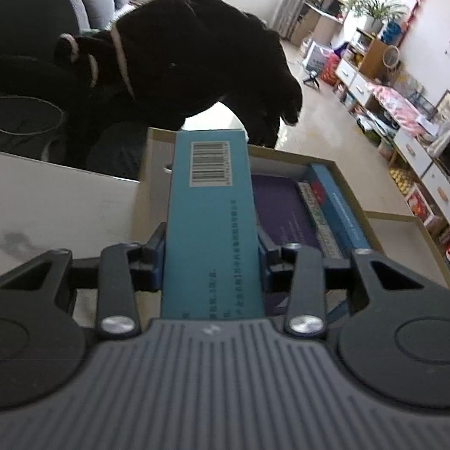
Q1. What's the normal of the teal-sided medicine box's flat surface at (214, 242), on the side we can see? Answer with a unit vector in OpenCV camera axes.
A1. [0.02, -0.51, -0.86]

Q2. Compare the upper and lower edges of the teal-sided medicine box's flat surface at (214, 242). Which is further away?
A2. upper

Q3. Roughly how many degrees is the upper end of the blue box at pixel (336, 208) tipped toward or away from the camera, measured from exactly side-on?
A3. away by 34°

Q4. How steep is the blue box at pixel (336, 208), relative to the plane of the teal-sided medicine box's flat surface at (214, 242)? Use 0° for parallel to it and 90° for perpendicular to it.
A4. 7°

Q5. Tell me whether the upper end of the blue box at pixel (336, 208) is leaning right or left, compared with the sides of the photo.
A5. left

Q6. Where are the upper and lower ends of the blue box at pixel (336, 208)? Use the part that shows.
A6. (312, 163) and (358, 254)

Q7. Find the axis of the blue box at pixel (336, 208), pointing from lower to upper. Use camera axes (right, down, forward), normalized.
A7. [-0.17, -0.78, 0.60]

